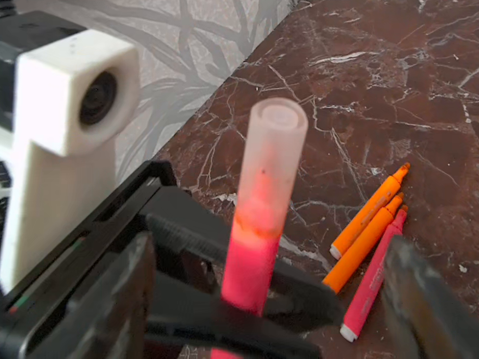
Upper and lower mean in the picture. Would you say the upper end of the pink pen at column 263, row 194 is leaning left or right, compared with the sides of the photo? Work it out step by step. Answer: Ends: upper column 282, row 98; lower column 240, row 310
Result: Right.
